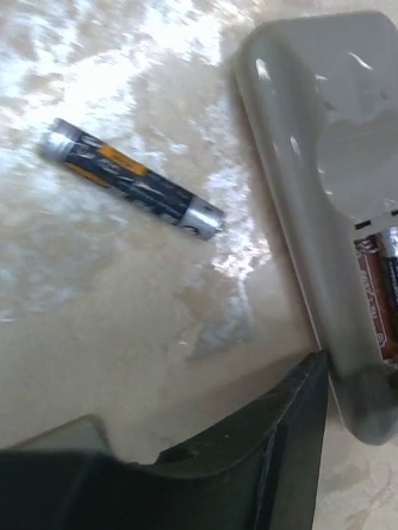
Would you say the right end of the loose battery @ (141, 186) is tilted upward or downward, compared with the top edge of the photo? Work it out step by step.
Ends: right (221, 229); left (45, 133)
Result: down

